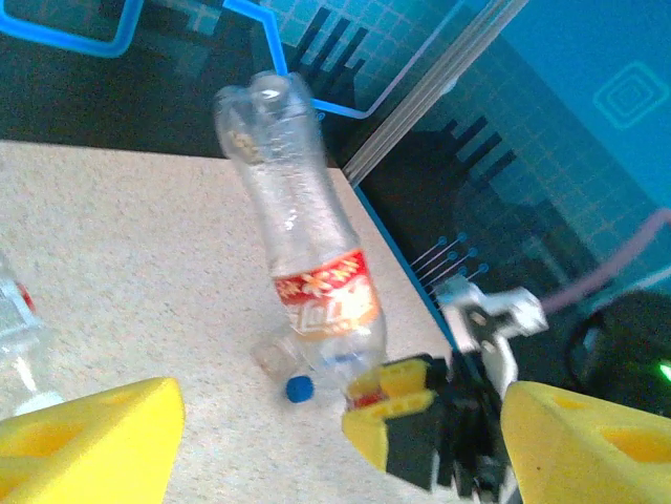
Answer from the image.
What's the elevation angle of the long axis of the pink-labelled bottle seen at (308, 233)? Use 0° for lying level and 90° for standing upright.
23 deg
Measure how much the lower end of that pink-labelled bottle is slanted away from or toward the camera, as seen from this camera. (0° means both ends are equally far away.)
Away from the camera by 2 deg
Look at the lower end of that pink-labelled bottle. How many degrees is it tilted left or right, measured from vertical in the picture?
Right by 20 deg
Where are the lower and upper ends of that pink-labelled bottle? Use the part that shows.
(362, 383) and (253, 76)
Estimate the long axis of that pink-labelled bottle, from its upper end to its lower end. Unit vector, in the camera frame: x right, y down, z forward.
(0.33, 0.94, 0.10)
